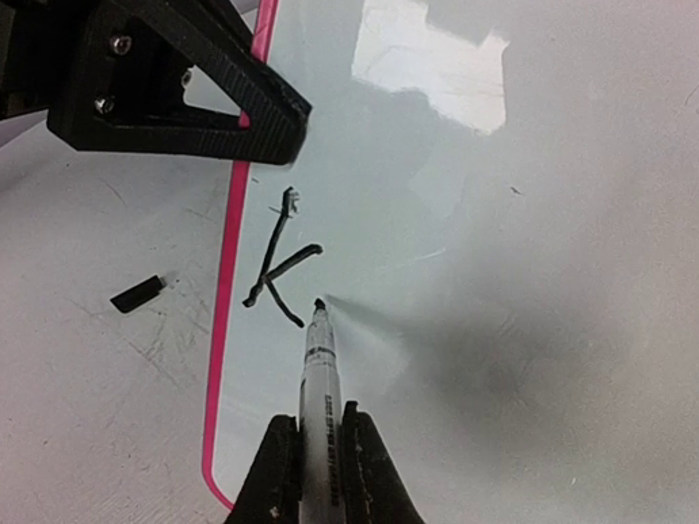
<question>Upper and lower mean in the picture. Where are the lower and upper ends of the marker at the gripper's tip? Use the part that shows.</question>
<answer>(319, 523) and (321, 299)</answer>
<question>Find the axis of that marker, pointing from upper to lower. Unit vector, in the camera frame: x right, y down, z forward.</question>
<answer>(0.06, 0.39, -0.92)</answer>
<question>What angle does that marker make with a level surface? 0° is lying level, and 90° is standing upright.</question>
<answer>31 degrees</answer>
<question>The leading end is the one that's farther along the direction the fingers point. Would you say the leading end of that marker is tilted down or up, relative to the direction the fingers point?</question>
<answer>down</answer>
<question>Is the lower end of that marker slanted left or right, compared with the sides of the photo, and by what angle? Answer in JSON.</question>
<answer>{"direction": "none", "degrees": 0}</answer>
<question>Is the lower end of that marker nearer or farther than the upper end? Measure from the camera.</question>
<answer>nearer</answer>
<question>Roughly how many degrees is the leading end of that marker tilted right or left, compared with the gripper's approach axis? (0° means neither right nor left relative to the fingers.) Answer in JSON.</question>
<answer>{"direction": "right", "degrees": 1}</answer>
